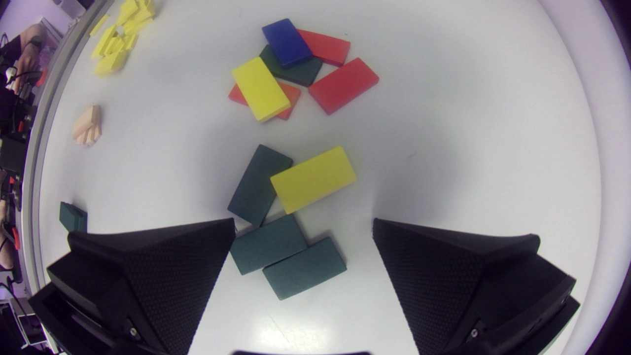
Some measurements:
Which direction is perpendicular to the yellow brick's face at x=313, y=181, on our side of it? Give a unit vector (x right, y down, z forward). [0.11, -0.09, -0.99]
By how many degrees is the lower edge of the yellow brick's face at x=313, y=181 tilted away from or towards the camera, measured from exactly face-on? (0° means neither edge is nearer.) 4 degrees towards.
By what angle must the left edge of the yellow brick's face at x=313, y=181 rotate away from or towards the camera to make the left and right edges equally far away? Turn it 6 degrees away from the camera.
